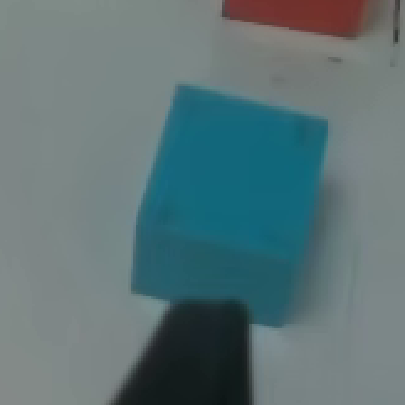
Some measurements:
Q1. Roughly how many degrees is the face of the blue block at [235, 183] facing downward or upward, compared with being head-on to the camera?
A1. 26 degrees upward

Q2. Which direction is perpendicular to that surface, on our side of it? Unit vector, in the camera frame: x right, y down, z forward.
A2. [0.06, -0.43, -0.90]

